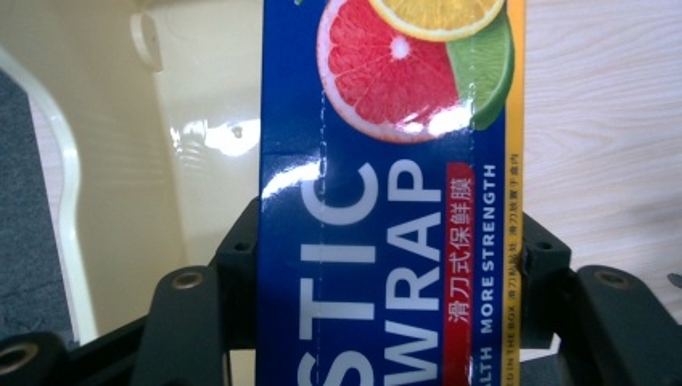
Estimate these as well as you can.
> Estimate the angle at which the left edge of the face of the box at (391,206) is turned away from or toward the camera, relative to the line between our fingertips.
1 degree away
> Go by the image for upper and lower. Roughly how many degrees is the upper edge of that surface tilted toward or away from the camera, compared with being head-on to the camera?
2 degrees toward
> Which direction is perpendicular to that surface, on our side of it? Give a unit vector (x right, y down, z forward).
x=-0.01, y=0.00, z=-1.00
